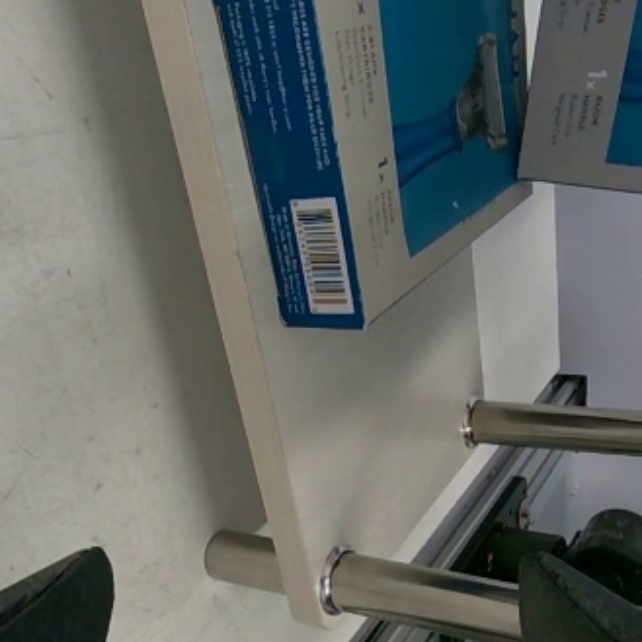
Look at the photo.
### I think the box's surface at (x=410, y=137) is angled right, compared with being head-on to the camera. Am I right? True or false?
true

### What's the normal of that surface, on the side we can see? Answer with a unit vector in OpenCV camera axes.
[0.85, 0.03, -0.53]

